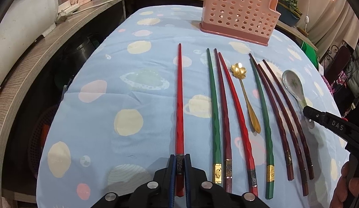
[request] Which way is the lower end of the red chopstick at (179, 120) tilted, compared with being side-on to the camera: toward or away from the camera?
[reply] Toward
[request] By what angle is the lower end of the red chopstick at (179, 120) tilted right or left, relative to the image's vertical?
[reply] 0 degrees
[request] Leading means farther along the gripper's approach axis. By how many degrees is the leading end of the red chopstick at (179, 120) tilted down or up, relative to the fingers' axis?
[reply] 45 degrees up
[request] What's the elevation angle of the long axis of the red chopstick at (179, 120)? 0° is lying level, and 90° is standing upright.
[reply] 2 degrees
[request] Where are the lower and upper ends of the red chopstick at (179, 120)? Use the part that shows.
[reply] (179, 196) and (179, 43)
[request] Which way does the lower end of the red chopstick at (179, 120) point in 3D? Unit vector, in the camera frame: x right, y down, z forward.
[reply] [0.00, 0.80, -0.60]
